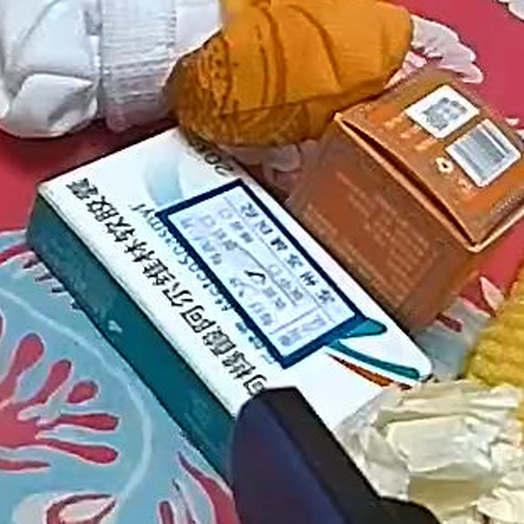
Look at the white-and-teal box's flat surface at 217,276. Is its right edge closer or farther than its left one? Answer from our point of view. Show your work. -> Normal (right, down, forward): [0.32, -0.62, -0.71]
Result: farther
